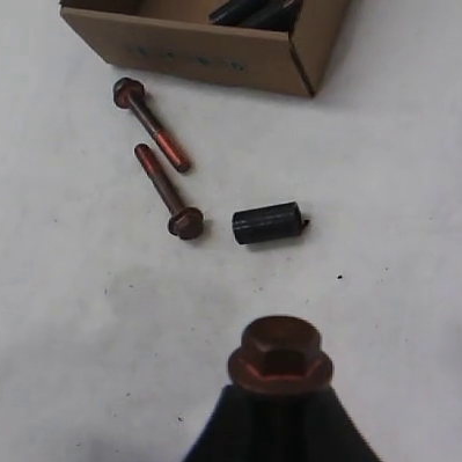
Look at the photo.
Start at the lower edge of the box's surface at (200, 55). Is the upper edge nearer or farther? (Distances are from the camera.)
nearer
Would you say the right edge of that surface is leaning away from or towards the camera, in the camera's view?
towards the camera
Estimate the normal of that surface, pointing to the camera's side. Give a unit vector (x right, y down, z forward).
x=-0.34, y=0.92, z=-0.17
